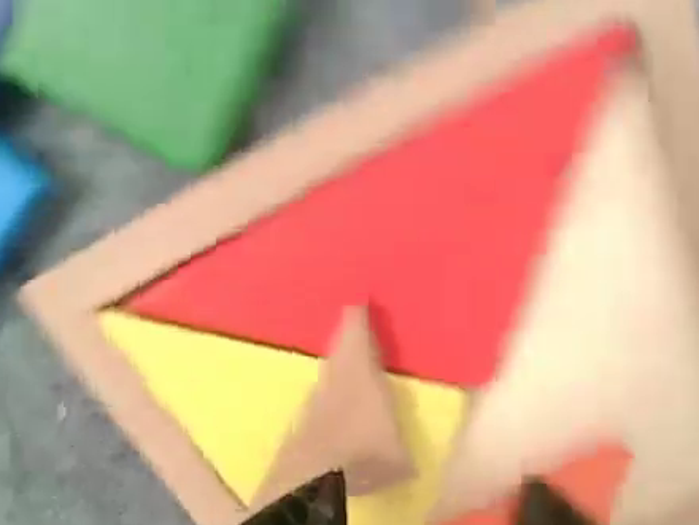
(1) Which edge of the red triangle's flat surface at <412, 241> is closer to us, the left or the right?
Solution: left
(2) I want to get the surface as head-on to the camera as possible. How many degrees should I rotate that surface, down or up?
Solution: turn it up by 10°
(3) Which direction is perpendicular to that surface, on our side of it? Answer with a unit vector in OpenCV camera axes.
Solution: (0.07, 0.20, -0.98)
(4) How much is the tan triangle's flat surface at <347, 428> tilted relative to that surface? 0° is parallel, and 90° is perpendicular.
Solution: 8°
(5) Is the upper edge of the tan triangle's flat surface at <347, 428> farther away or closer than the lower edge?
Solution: closer
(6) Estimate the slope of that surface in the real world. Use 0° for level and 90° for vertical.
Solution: 8°
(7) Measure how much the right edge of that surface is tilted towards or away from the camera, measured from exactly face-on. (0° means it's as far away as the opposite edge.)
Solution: towards by 5°
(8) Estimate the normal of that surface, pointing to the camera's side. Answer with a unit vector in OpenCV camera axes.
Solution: (-0.07, 0.20, -0.98)
